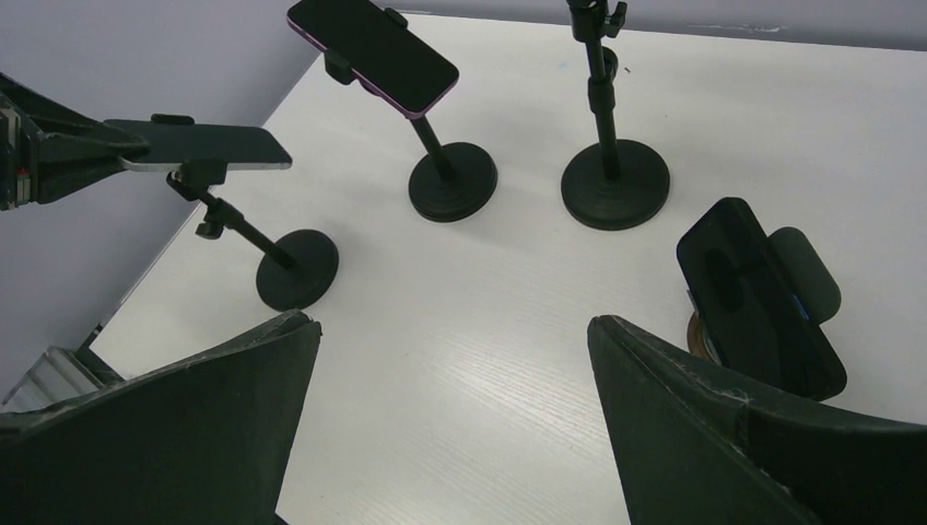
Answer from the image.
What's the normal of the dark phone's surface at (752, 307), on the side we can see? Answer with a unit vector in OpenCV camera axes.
[-0.96, -0.06, -0.28]
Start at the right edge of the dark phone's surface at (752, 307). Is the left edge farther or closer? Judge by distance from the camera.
farther
